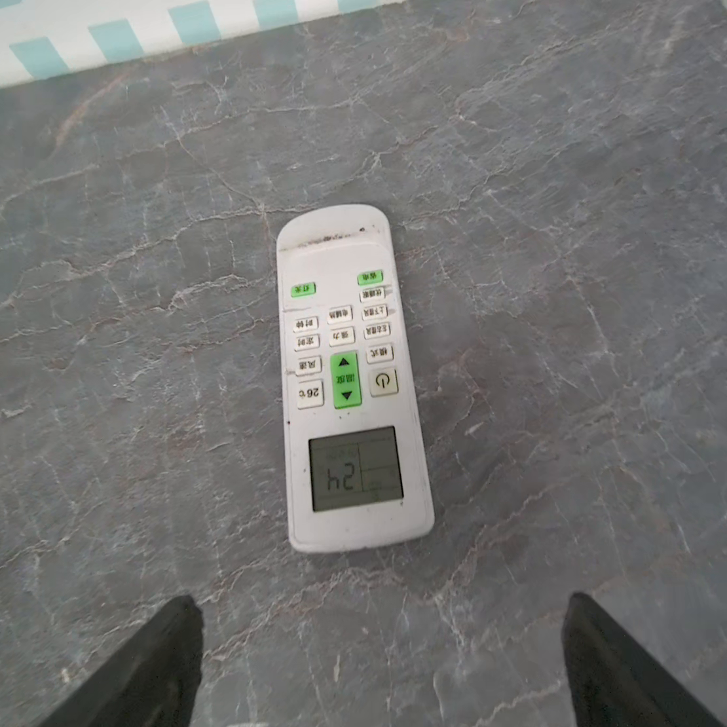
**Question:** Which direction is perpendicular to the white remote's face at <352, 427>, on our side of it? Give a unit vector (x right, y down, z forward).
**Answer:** (-0.15, -0.37, -0.92)

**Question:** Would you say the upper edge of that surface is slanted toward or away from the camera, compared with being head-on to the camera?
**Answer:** Away.

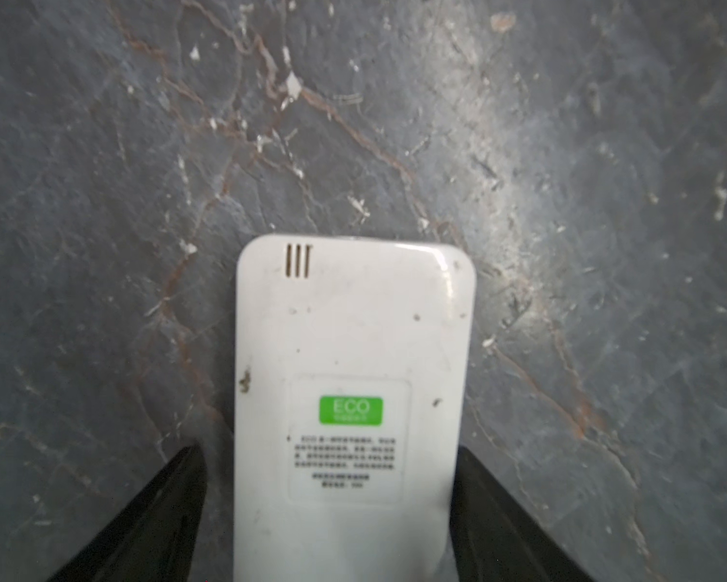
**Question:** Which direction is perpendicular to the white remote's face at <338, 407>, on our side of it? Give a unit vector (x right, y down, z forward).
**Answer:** (0.13, 0.16, -0.98)

